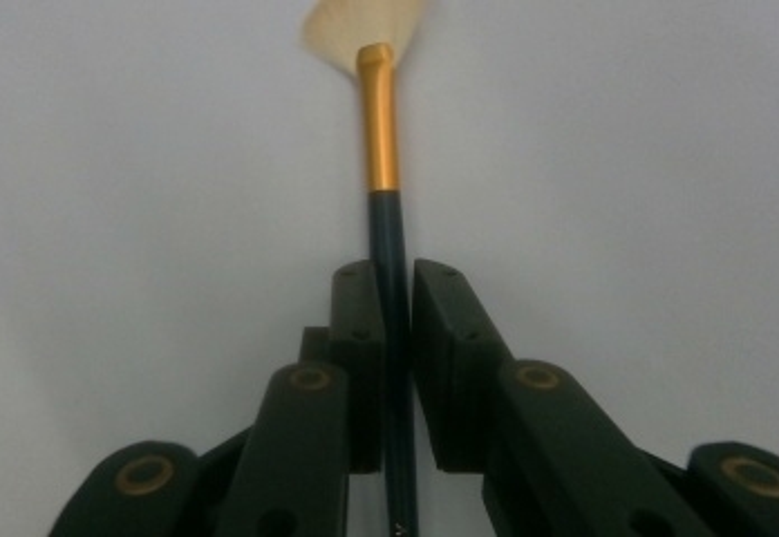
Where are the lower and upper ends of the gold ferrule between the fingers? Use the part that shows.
(x=384, y=190) and (x=373, y=43)
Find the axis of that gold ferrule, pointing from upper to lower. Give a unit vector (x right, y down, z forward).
[0.07, 0.99, -0.09]
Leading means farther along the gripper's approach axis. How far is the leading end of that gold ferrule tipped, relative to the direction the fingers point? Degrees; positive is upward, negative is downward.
67
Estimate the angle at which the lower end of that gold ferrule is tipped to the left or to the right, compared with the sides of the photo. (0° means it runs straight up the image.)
4° right.
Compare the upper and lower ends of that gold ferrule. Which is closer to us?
Lower.
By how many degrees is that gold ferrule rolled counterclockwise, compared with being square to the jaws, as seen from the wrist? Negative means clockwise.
4
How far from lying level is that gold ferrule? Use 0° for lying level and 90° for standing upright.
2°.
